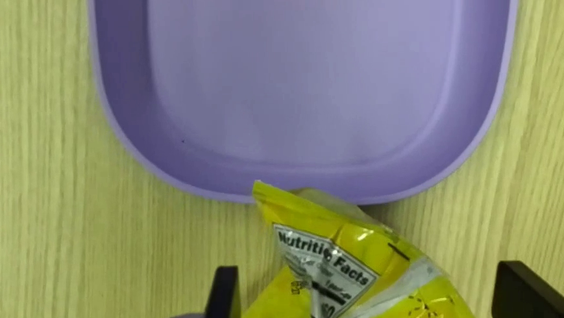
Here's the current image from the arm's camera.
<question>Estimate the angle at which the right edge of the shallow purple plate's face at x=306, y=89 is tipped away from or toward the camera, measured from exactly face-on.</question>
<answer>4 degrees away from the camera</answer>
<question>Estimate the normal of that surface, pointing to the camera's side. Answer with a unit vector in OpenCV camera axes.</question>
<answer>(0.02, 0.01, -1.00)</answer>
